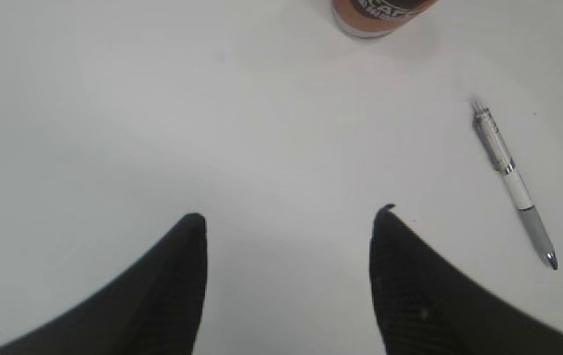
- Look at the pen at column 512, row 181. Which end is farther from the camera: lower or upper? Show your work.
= Ends: lower column 554, row 269; upper column 473, row 102
Axis, upper to lower (right, down, forward): (0.45, 0.88, 0.15)
Result: lower
